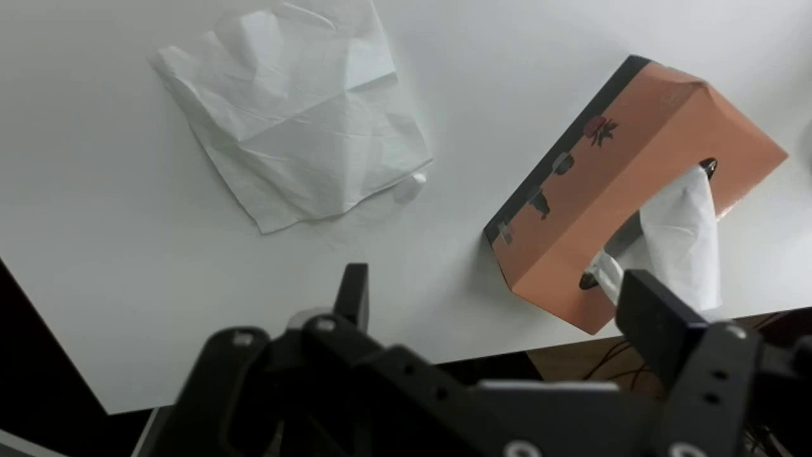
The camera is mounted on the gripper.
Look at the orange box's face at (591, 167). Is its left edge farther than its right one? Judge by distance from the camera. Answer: Yes
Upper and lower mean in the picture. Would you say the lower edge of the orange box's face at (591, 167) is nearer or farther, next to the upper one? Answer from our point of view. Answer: Nearer
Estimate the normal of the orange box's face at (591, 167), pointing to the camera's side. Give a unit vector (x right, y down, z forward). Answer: x=-0.83, y=-0.46, z=-0.31
